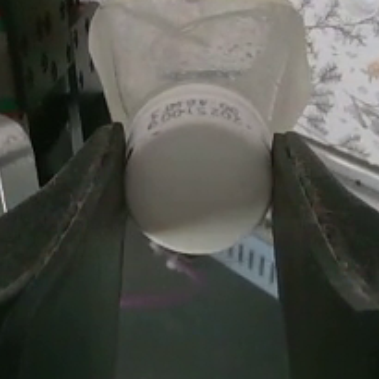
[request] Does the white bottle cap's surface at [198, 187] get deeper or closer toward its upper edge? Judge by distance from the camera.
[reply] closer
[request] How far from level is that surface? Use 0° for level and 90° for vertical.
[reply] 48 degrees
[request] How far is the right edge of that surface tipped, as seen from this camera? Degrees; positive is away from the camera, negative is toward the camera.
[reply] 2
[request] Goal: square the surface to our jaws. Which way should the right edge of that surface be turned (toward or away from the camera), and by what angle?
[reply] turn it toward the camera by 2 degrees
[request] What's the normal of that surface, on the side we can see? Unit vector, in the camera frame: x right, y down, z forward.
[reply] [0.01, 0.42, -0.91]
